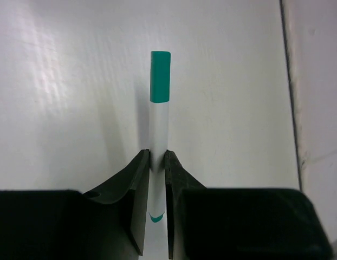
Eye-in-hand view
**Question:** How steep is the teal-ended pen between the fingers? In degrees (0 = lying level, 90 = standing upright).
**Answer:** 20°

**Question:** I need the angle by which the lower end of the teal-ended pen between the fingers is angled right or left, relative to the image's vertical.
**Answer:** left by 1°

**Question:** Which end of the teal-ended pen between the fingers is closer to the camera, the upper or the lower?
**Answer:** the upper end

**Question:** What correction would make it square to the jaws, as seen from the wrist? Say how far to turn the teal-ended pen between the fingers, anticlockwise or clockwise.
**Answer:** turn it anticlockwise by 3°

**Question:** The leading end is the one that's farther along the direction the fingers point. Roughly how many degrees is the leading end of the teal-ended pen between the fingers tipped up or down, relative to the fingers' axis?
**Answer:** up by 62°

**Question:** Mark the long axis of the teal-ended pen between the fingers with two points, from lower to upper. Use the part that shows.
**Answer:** column 156, row 222 and column 160, row 51

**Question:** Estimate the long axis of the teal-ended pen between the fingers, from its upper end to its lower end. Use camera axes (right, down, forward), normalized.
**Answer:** [-0.04, 0.93, 0.37]

